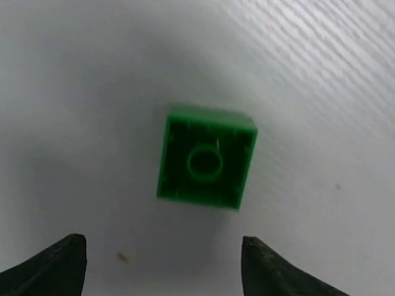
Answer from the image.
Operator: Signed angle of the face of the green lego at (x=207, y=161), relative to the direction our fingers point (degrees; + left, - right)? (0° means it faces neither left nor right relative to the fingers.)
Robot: 4
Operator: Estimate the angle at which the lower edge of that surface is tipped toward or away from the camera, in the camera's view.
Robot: Away by 19°.
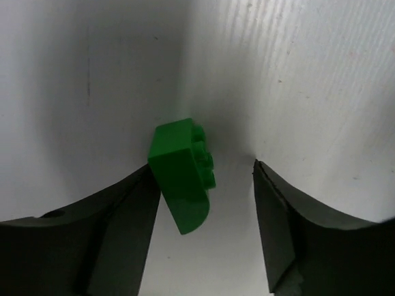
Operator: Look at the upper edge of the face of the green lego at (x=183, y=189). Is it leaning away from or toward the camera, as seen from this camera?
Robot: Toward.
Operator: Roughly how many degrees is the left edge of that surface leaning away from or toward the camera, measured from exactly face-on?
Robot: Away by 6°.
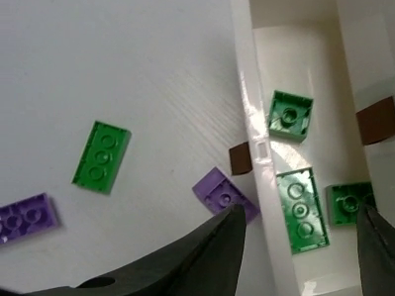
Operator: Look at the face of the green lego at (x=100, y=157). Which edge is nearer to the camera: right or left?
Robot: Right.
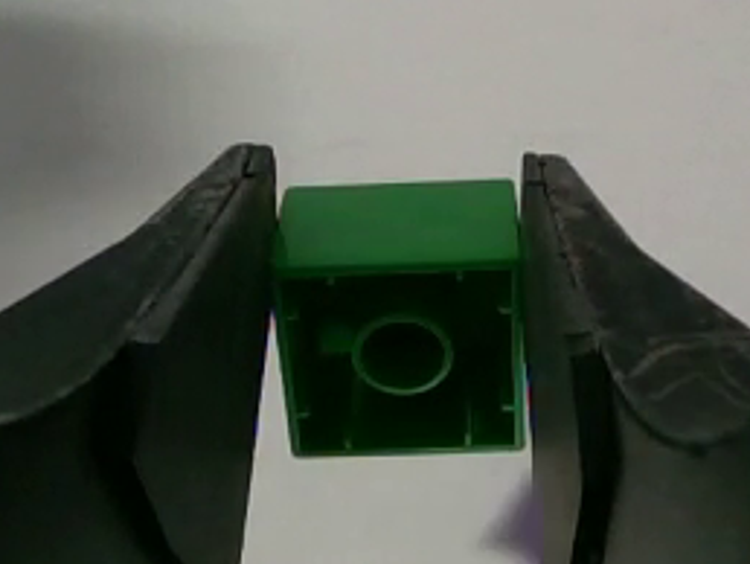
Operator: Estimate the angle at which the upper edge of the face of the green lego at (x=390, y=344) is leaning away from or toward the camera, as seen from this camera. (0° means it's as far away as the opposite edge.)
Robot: Toward by 35°.
